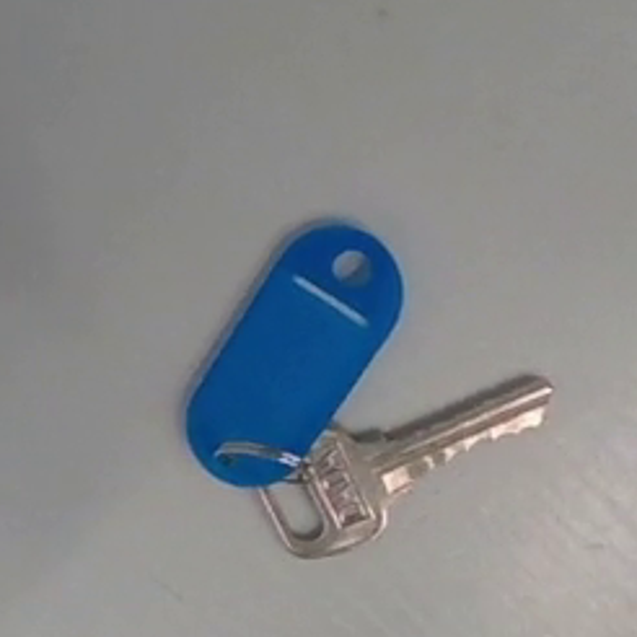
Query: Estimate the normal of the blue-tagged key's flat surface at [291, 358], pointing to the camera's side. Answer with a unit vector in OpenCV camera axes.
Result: x=-0.04, y=0.21, z=-0.98
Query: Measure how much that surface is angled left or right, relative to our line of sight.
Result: Left by 4°
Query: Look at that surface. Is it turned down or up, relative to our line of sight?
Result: Down
